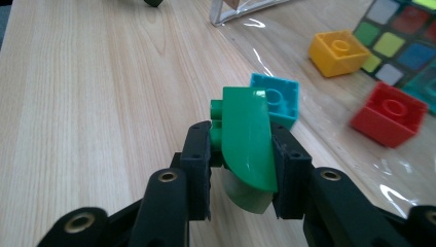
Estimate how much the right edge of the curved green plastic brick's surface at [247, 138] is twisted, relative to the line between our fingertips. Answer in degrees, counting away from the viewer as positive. 2
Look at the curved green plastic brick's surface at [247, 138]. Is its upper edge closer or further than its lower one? Further
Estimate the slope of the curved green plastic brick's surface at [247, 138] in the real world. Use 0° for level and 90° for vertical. 5°
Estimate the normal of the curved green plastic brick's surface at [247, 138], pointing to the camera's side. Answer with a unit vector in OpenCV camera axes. [0.05, -0.48, -0.87]
